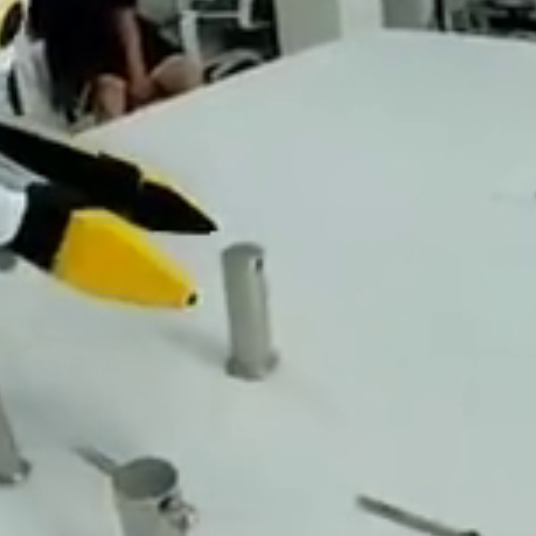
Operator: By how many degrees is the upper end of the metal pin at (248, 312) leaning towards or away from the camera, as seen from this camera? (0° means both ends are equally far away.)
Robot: Towards the camera by 30 degrees
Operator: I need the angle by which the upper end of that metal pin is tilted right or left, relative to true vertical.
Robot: Left by 1 degree
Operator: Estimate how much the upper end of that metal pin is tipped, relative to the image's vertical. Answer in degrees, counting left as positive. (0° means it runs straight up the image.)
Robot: 6
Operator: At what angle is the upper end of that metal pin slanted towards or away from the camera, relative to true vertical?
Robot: 0 degrees
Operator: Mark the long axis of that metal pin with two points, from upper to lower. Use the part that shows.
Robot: (240, 244) and (255, 380)
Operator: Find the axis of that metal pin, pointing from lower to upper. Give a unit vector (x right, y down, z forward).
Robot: x=-0.09, y=-0.89, z=-0.45
